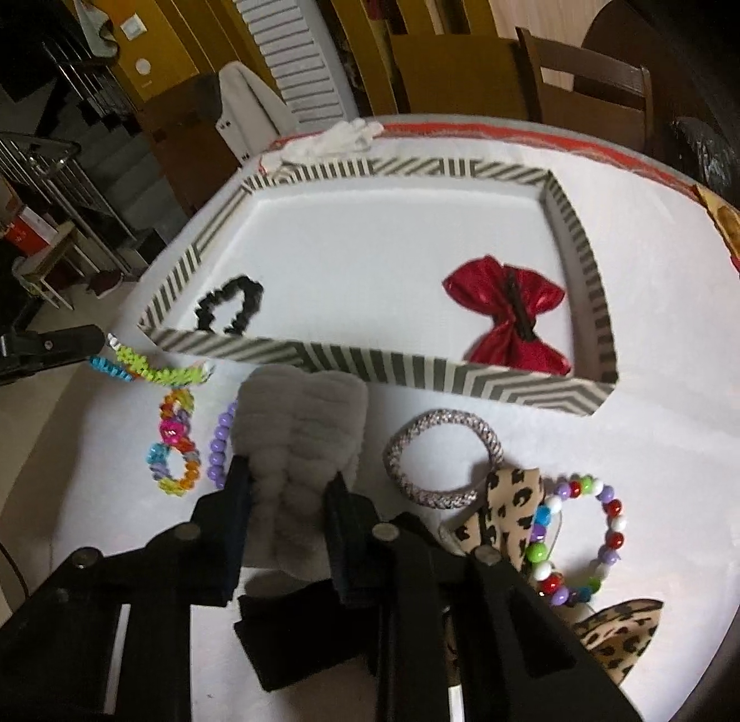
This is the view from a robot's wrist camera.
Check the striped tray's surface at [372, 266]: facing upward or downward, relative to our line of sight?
up
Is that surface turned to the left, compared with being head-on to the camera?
yes
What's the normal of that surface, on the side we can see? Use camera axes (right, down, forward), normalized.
x=-0.15, y=-0.53, z=-0.83
